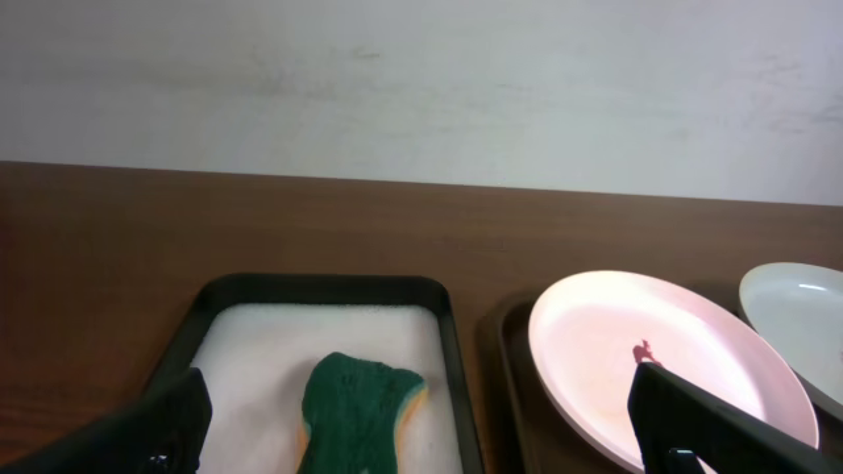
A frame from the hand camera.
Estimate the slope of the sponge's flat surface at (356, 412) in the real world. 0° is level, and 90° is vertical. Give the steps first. Normal (right, down, forward): x=0.03, y=-0.84, z=-0.54
Up: x=0.07, y=-0.88, z=-0.47
Result: 5 degrees
